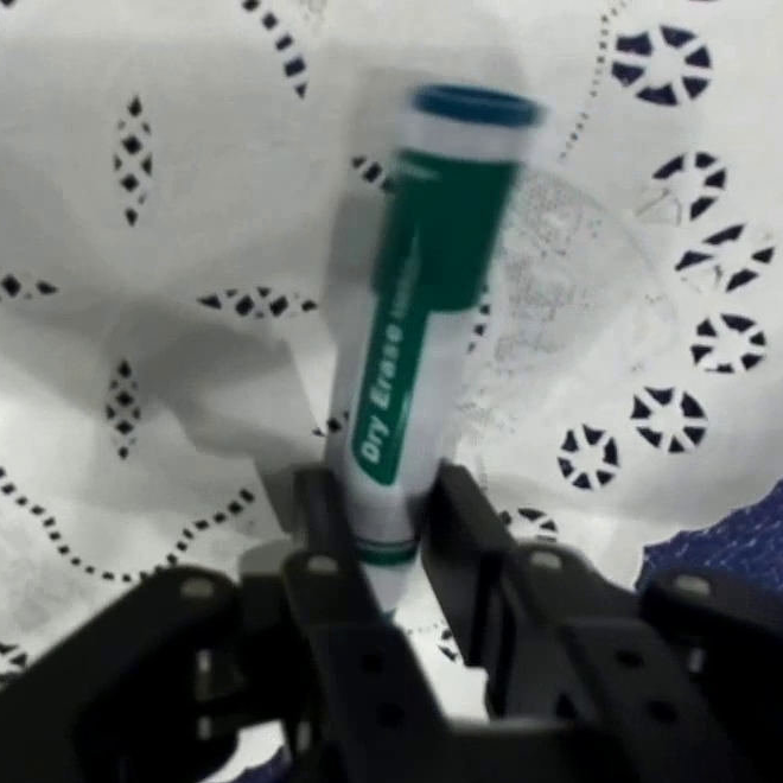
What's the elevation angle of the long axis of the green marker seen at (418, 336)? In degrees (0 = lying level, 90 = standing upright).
4 degrees

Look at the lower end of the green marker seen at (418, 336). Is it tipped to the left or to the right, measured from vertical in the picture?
left

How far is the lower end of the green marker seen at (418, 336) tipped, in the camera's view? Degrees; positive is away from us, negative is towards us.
23

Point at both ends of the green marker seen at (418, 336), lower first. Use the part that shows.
(370, 565) and (471, 87)

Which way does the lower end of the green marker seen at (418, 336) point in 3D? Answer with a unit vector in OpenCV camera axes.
(-0.17, 0.89, 0.43)

